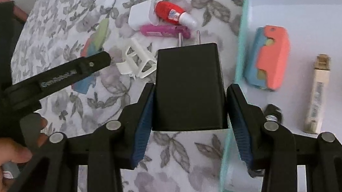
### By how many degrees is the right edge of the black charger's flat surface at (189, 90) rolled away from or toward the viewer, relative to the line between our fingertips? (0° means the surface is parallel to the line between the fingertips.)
toward the viewer by 10°

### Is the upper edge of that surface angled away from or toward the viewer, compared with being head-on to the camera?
away from the viewer

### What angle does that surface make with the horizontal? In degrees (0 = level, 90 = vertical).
13°

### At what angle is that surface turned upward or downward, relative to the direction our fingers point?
upward by 43°

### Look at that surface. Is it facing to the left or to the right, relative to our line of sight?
to the left

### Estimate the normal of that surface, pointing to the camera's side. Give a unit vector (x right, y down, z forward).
(-0.26, -0.19, -0.95)

